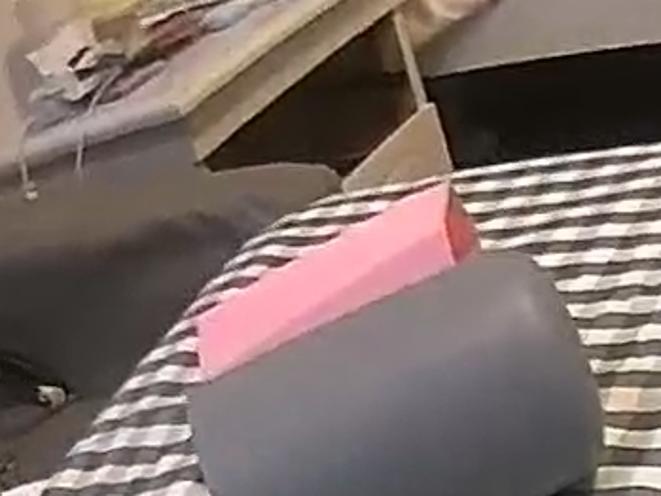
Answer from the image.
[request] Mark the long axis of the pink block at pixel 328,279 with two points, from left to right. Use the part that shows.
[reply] 193,355 and 467,210
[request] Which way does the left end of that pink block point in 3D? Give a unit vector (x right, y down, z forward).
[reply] x=-0.86, y=0.40, z=0.32
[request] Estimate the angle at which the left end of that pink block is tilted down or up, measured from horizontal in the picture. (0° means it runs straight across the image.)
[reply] 28° down
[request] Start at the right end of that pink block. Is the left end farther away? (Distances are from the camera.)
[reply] yes
